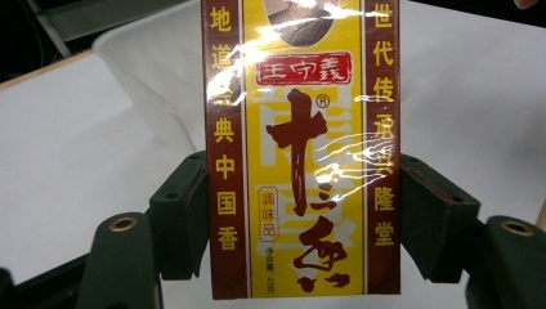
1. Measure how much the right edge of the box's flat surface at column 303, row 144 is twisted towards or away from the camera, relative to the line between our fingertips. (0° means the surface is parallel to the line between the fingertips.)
1 degree away
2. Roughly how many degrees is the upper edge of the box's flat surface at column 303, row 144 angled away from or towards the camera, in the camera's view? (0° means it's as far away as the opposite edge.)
1 degree towards
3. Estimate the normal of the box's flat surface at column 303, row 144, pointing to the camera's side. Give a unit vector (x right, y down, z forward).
[0.01, 0.04, -1.00]
